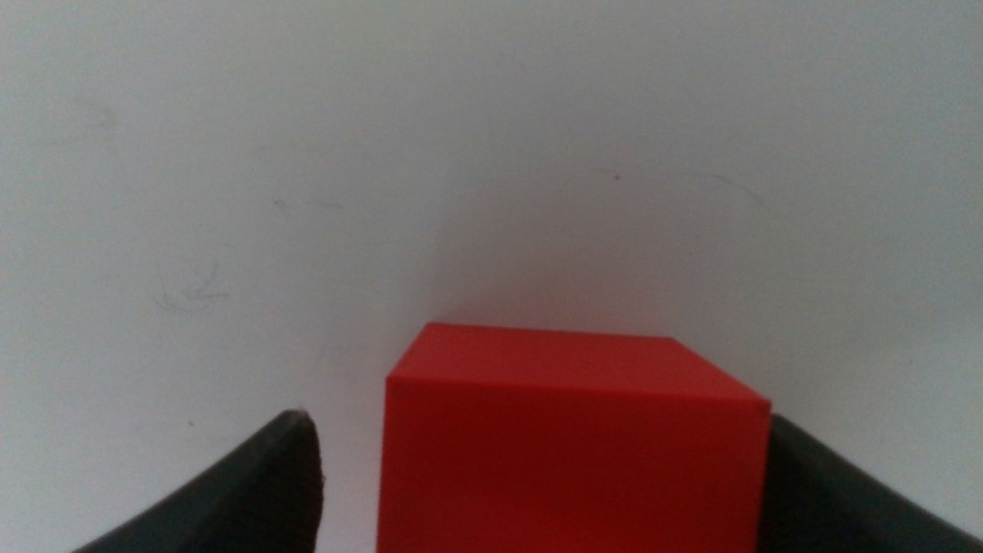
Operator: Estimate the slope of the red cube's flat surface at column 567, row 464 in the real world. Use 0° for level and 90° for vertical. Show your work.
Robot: Normal (right, down, forward): x=0.03, y=0.06, z=-1.00
Up: x=0.01, y=0.04, z=-1.00
Result: 2 deg
